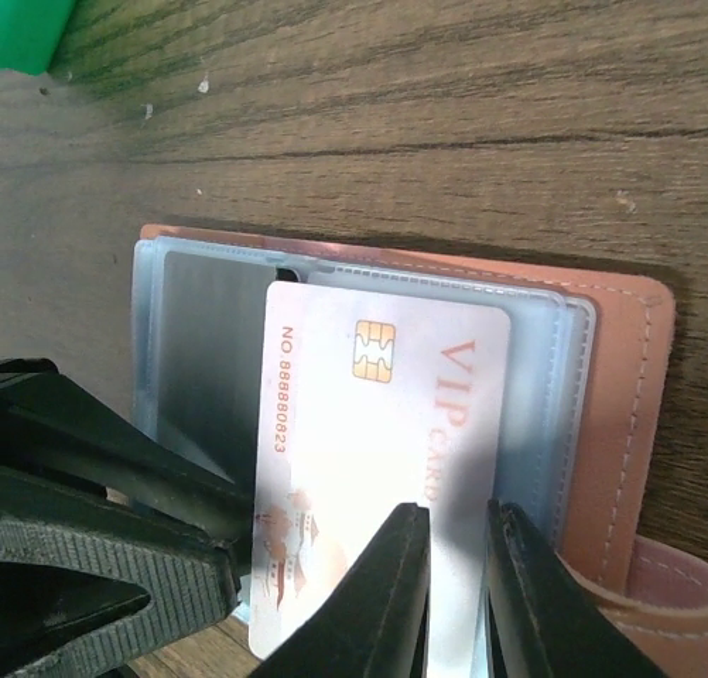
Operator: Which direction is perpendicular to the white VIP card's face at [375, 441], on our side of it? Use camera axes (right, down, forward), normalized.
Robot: [-0.60, 0.06, -0.80]
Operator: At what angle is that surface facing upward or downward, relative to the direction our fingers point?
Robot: Up by 21 degrees
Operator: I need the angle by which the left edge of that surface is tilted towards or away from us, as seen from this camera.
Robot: Away by 35 degrees
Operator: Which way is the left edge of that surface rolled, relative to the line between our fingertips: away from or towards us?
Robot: Away
